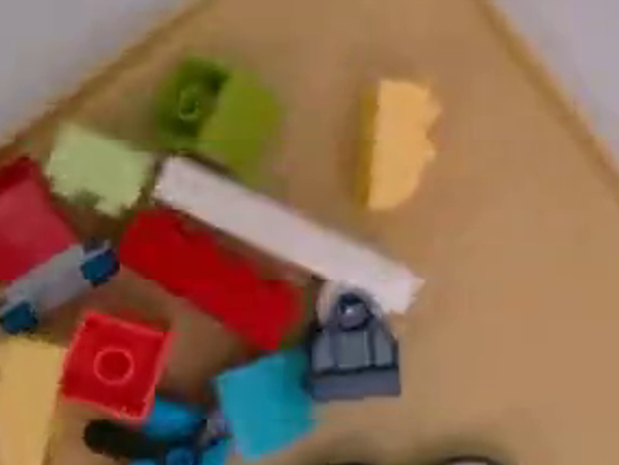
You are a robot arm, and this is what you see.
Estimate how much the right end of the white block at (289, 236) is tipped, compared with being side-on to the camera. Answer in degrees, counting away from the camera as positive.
1
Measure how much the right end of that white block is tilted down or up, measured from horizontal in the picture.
Down by 26°
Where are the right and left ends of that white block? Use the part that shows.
(415, 297) and (160, 173)
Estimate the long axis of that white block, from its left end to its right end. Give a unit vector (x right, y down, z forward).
x=0.90, y=0.44, z=0.03
